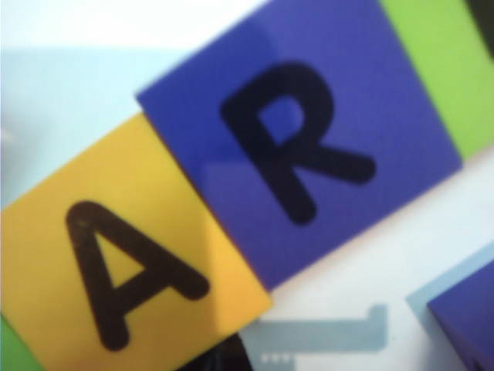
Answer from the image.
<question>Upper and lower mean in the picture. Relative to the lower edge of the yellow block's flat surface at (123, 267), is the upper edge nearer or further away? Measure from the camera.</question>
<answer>nearer</answer>
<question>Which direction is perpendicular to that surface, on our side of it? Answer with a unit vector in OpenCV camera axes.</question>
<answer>(0.01, 0.16, -0.99)</answer>
